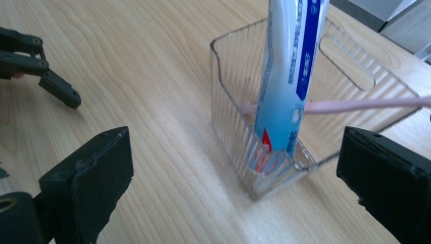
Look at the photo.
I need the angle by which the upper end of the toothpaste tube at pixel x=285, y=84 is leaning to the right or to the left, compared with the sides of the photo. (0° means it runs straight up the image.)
10 degrees right

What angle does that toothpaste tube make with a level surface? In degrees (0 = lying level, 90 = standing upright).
48 degrees

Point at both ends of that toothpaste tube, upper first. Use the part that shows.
x=300, y=0 and x=272, y=158

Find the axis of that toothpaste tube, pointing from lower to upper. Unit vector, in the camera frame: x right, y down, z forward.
[0.09, -0.95, -0.29]

